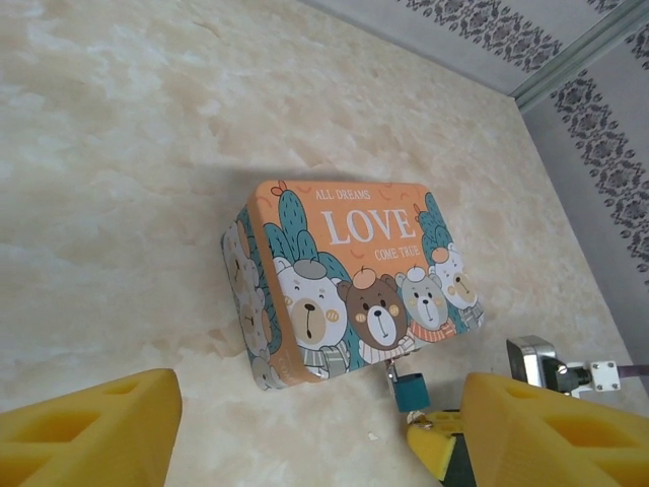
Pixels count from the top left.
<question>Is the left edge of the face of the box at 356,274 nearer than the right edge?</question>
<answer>yes</answer>
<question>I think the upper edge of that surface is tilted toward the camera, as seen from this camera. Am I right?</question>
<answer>no</answer>
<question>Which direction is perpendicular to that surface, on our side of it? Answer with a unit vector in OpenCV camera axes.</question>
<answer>x=0.52, y=-0.42, z=-0.74</answer>
